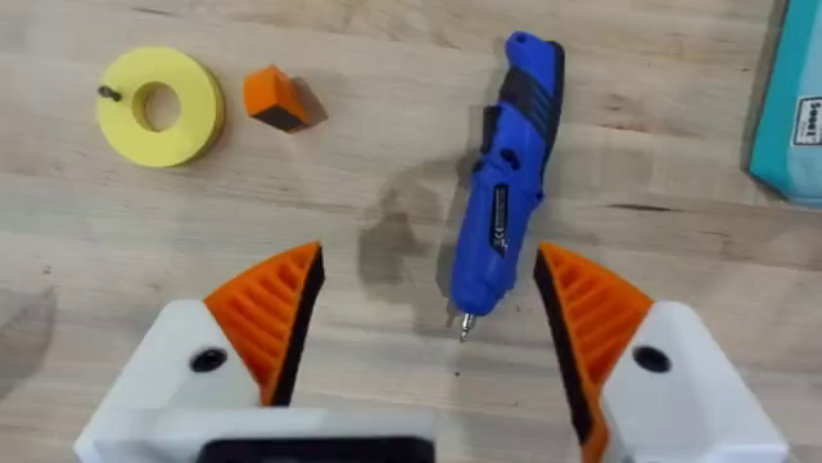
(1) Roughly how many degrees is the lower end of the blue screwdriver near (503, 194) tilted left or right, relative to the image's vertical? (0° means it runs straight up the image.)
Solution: 16 degrees left
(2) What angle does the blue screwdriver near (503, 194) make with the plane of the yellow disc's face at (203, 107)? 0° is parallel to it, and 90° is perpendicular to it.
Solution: 3 degrees
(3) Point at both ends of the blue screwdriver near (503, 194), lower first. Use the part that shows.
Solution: (461, 340) and (548, 37)
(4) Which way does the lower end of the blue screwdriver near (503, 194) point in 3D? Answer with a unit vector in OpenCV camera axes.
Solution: x=-0.27, y=0.96, z=0.04
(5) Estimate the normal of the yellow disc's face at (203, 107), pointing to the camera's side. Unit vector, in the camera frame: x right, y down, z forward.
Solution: x=-0.01, y=0.10, z=-0.99
